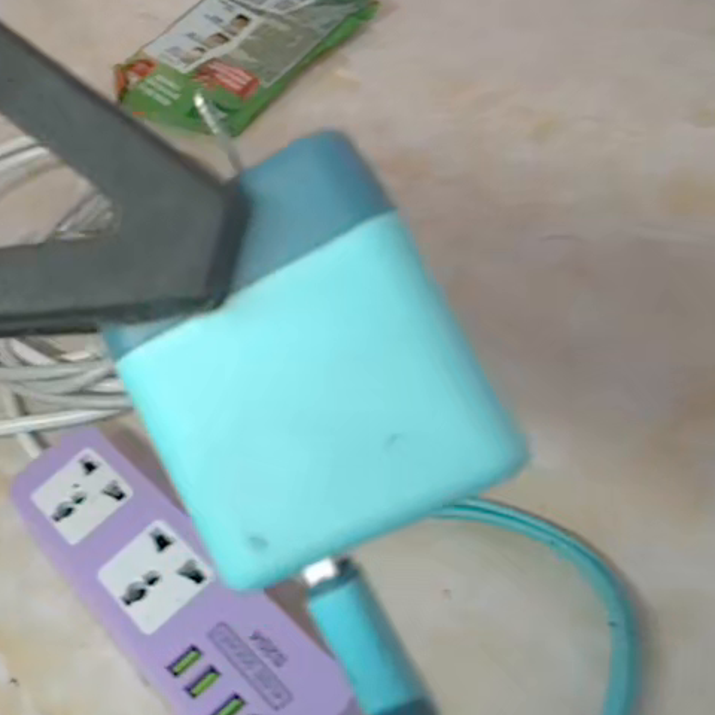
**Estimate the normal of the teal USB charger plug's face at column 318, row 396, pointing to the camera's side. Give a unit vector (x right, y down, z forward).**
[0.00, 0.02, -1.00]

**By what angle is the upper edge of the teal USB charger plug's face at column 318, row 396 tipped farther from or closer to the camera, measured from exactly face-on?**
closer by 3°

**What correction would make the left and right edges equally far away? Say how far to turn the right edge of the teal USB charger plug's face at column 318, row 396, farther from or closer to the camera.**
turn it farther from the camera by 2°

